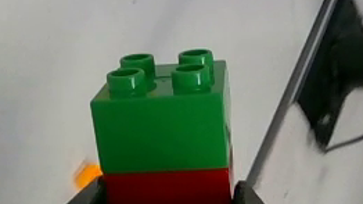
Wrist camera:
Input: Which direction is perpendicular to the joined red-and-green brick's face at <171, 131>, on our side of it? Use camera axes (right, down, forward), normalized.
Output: (-0.12, 0.28, -0.95)
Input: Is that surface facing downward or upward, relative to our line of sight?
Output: Down.
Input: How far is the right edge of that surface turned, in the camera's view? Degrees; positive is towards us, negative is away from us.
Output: 8
